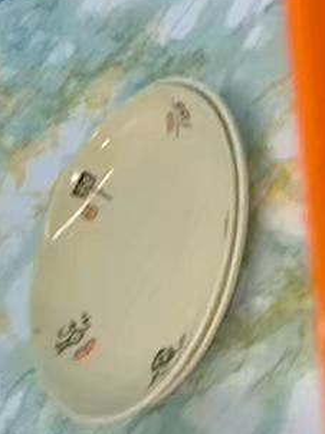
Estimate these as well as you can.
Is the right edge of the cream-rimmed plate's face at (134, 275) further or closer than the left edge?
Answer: Closer
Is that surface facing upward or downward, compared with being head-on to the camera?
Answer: Up
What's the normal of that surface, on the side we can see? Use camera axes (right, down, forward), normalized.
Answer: [-0.74, -0.17, -0.65]
